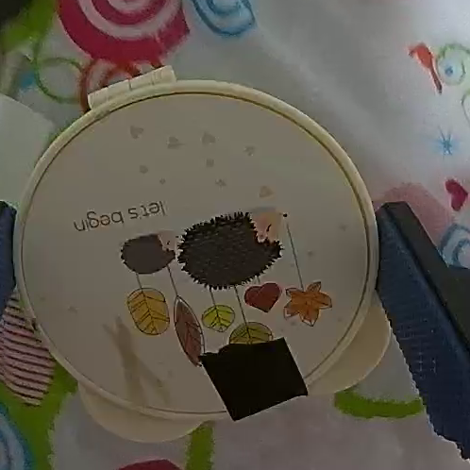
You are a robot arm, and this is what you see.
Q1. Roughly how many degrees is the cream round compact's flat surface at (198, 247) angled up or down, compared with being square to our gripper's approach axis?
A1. Up by 16 degrees.

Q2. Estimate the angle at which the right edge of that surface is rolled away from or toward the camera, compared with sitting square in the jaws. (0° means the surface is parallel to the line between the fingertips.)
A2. Toward the camera by 2 degrees.

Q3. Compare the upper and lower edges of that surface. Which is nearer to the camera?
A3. The upper edge.

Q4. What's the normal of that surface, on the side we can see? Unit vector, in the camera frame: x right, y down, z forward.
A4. (0.03, 0.27, -0.96)

